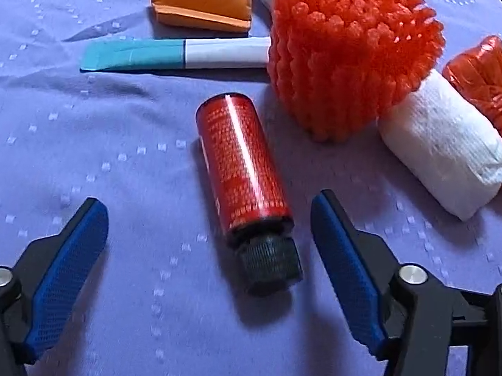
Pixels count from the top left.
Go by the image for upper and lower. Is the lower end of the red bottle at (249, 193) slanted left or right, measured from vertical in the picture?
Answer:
Right
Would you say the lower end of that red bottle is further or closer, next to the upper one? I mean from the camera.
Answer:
Closer
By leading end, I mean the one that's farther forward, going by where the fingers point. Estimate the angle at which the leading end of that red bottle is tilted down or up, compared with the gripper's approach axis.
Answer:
Up by 39°
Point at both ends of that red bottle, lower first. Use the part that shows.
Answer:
(275, 292) and (223, 94)
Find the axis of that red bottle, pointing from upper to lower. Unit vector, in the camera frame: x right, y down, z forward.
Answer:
[0.24, 0.90, -0.37]
